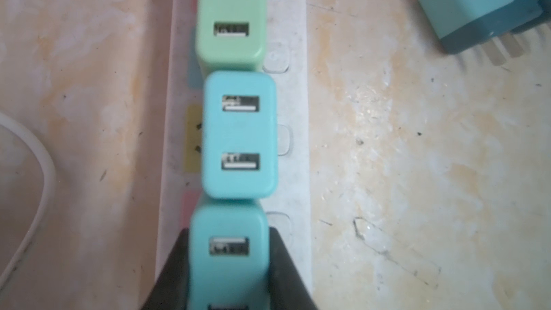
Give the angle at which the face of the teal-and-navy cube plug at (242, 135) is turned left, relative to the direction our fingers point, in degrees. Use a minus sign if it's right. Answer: 0
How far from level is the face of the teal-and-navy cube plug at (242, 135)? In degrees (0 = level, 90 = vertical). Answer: 2°
